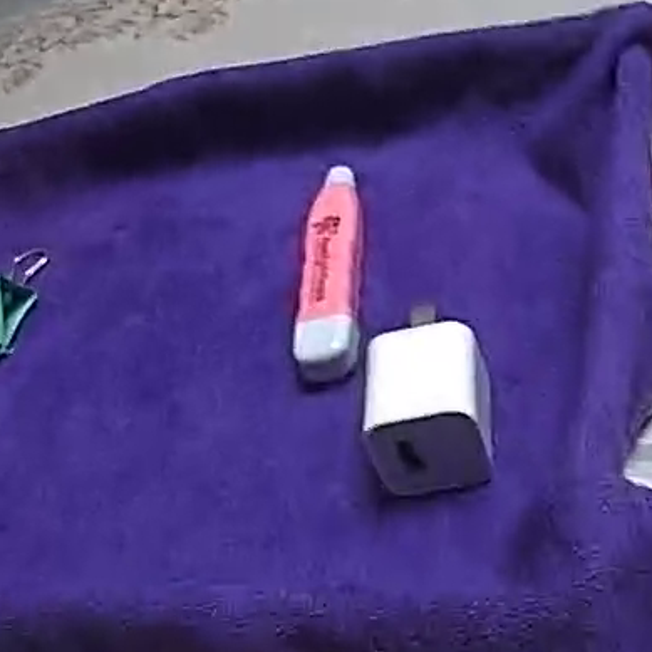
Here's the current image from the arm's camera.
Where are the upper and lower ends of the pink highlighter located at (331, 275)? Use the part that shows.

(343, 166) and (321, 385)

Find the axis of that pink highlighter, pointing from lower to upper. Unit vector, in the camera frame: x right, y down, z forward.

[0.05, -0.69, 0.72]

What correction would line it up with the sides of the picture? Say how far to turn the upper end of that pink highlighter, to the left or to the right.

turn it 6° to the left

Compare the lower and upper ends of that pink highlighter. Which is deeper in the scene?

the upper end

